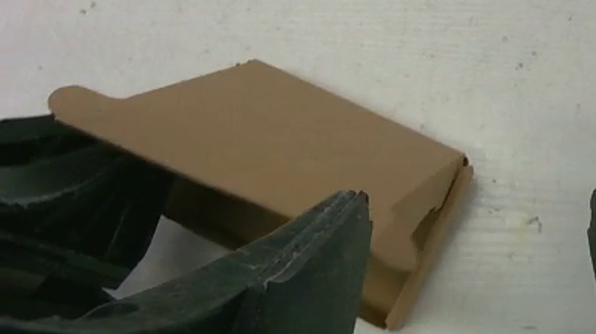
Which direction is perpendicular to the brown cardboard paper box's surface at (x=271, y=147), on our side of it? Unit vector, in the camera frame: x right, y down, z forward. (0.19, -0.87, -0.45)
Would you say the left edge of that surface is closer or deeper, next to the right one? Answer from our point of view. Closer
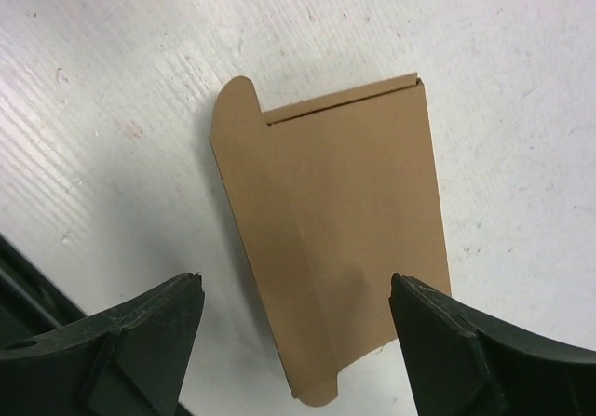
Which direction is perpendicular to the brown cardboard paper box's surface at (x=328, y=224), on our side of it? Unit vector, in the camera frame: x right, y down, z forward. (0.39, 0.17, -0.91)
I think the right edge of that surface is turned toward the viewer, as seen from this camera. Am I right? No
